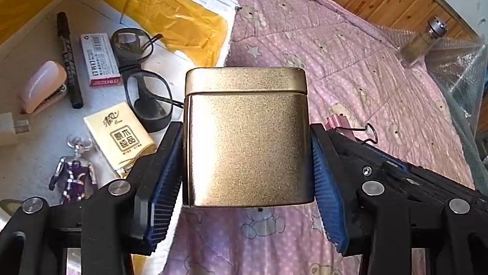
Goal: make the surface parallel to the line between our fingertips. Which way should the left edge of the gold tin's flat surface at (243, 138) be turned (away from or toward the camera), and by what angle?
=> Turn it toward the camera by 1 degree
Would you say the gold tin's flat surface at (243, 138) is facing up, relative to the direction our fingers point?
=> Yes
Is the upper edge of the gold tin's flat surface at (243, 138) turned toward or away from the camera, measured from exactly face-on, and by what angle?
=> Away by 6 degrees
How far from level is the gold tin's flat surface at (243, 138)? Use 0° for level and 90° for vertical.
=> 37 degrees
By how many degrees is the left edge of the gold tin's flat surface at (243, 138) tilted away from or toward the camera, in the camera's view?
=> 0 degrees
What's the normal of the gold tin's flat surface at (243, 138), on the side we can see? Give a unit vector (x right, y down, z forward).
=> x=0.00, y=-0.11, z=-0.99
